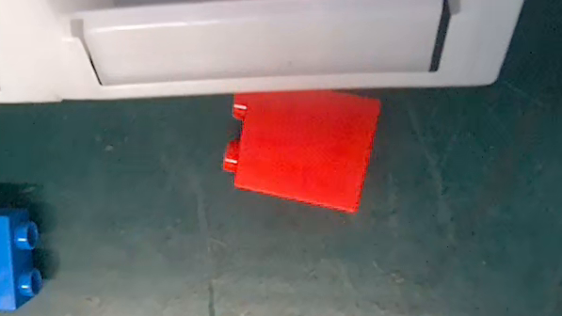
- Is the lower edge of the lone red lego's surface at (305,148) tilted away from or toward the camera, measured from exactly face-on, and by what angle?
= away by 4 degrees
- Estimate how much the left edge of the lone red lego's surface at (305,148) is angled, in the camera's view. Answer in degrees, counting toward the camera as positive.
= -2
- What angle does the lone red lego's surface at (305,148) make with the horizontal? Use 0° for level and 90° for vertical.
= 1 degree
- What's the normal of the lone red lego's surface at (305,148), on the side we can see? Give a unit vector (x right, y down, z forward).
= x=-0.07, y=0.08, z=-0.99
